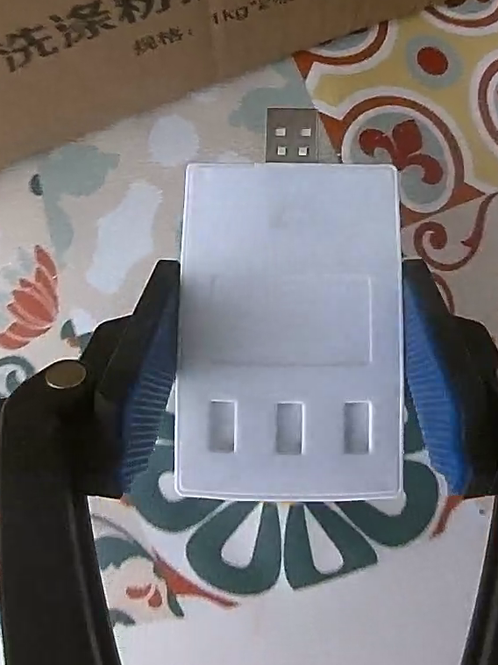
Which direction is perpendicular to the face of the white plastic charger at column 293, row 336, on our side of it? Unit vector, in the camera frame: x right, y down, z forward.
(-0.05, -0.03, -1.00)
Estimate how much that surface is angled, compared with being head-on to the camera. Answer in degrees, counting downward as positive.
-1
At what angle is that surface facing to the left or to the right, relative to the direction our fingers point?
0 degrees
